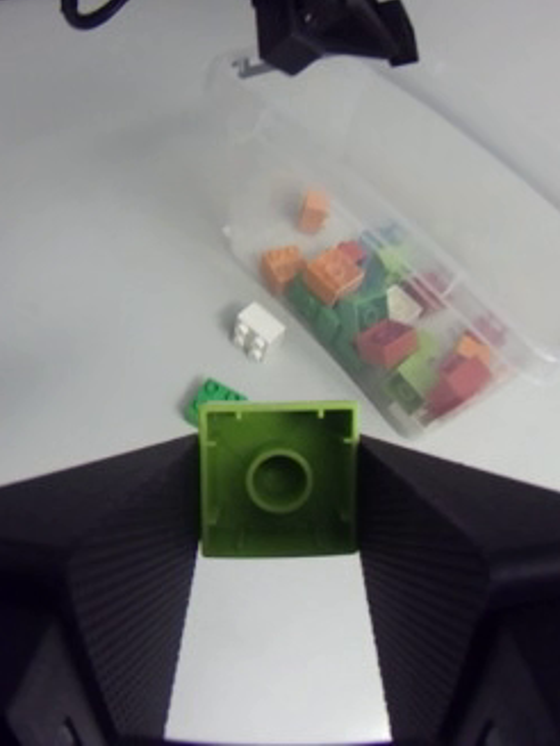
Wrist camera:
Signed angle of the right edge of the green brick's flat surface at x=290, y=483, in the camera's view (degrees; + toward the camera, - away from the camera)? -3
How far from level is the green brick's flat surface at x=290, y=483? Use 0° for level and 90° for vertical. 30 degrees
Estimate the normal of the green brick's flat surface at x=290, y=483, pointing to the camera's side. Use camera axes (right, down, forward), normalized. x=0.02, y=0.02, z=-1.00
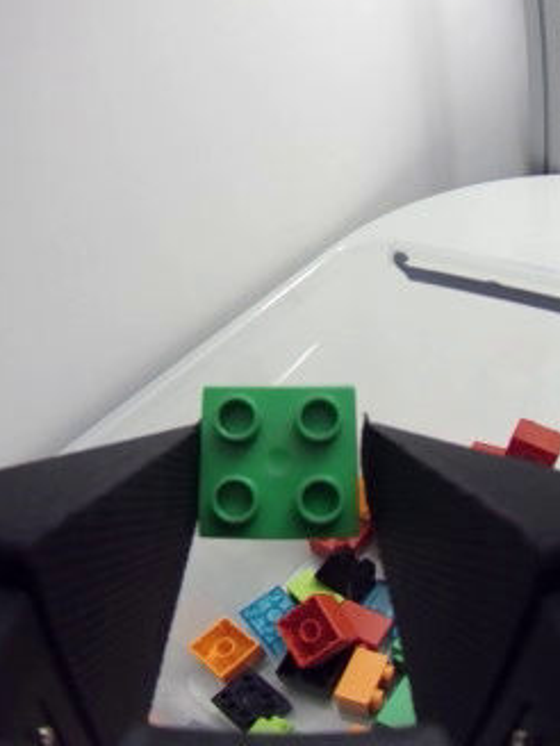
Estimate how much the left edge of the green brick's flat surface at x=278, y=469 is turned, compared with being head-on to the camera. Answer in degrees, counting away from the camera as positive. -1
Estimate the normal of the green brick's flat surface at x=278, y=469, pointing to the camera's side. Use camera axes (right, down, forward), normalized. x=0.02, y=-0.13, z=-0.99
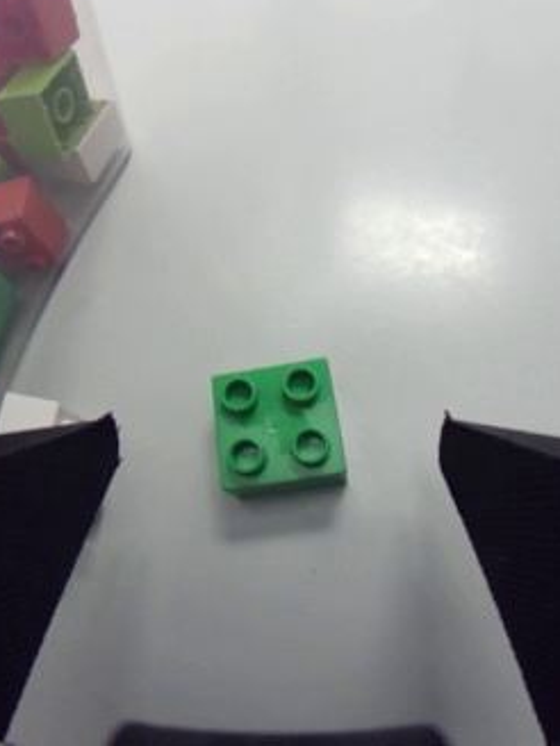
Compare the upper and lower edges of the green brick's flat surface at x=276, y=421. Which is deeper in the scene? Upper
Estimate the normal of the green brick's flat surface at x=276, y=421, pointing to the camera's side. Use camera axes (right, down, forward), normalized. x=-0.11, y=-0.33, z=-0.94
